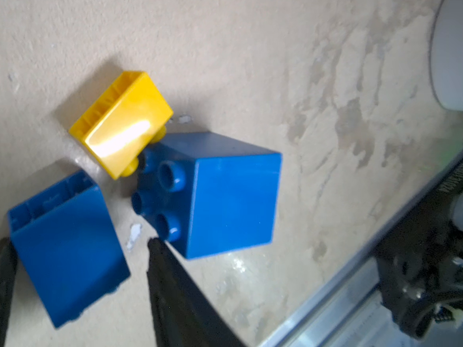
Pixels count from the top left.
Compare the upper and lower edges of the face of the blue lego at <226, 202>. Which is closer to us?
upper
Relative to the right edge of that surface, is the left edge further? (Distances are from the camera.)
no
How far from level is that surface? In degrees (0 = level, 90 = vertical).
3°
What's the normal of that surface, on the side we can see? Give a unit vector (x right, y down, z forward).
[0.72, 0.26, -0.64]
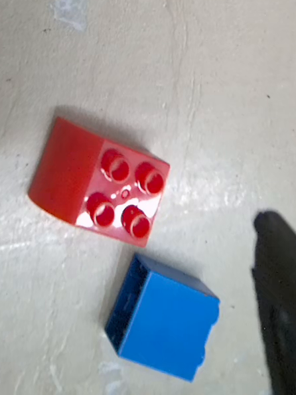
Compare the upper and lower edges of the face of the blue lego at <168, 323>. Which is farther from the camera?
lower
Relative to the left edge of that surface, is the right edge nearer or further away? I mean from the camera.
further away
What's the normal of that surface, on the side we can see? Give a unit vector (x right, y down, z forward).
[0.41, 0.29, -0.86]
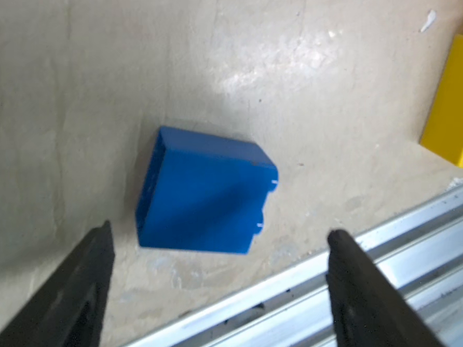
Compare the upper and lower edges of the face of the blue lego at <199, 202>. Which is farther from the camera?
lower
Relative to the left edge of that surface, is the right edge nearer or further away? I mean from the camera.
further away
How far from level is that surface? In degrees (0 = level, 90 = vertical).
0°
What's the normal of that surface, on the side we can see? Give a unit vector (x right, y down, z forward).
[0.32, 0.49, -0.81]
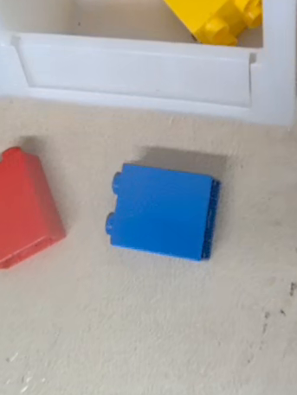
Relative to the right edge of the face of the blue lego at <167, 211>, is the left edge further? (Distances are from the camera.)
yes
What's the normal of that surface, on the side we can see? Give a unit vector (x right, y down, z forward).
[-0.34, -0.09, -0.94]
